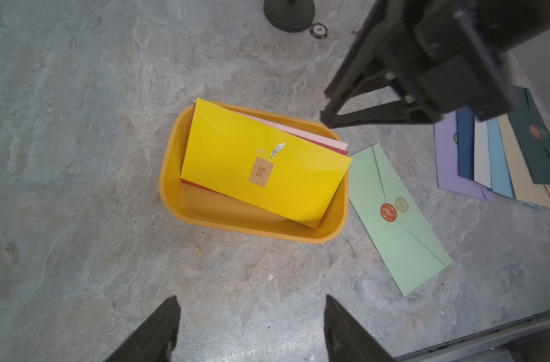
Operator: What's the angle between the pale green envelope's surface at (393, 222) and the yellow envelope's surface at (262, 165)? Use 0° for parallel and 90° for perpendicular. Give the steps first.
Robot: Normal (right, down, forward): x=0.23, y=-0.30, z=-0.93
Other normal: x=0.02, y=0.35, z=-0.94
Result: 40 degrees
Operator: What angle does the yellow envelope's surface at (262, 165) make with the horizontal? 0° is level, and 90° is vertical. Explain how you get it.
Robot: Normal (right, down, forward): x=0.02, y=0.35, z=-0.94
Up: x=0.22, y=-0.30, z=-0.93
Result: 40 degrees
